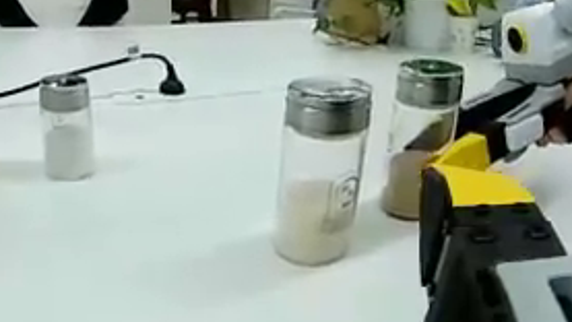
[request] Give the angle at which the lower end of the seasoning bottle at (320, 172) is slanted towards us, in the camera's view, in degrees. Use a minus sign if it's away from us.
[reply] -28
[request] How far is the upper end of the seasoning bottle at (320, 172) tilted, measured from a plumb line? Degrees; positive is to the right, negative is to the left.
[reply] 0
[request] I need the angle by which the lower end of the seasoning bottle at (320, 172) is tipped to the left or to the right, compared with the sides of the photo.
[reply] to the left by 7°
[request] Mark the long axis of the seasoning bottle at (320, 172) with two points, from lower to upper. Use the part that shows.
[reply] (306, 265) and (330, 78)
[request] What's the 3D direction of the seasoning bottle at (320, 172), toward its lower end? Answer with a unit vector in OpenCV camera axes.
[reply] [-0.07, 0.90, 0.42]
